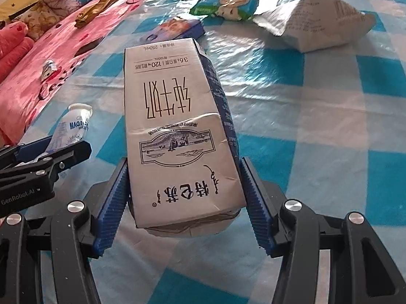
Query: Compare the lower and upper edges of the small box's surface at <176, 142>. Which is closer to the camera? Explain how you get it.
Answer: Normal (right, down, forward): [0.00, -0.42, -0.91]
Result: Lower
